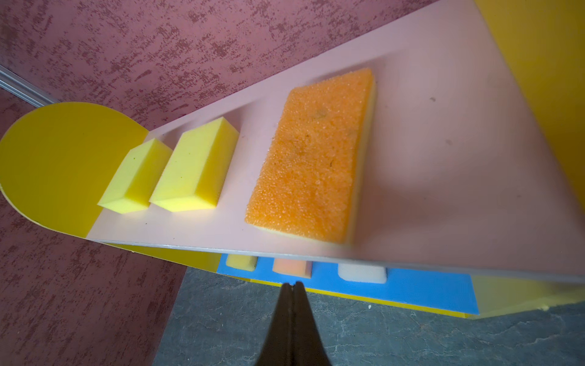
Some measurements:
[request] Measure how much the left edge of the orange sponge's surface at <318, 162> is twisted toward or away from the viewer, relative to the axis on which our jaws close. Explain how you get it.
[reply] Normal (right, down, forward): x=-0.44, y=-0.46, z=-0.77
Line between the fingertips: x=1.00, y=0.00, z=0.03
Result: Away by 27 deg.
